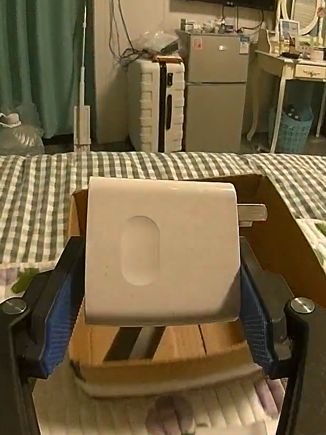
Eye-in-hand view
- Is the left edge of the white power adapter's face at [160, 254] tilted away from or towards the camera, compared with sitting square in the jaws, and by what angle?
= towards the camera by 6 degrees
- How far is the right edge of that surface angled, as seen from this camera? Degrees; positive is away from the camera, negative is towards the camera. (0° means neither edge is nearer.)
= 8
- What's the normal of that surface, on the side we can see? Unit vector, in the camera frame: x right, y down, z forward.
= (0.14, -0.20, -0.97)
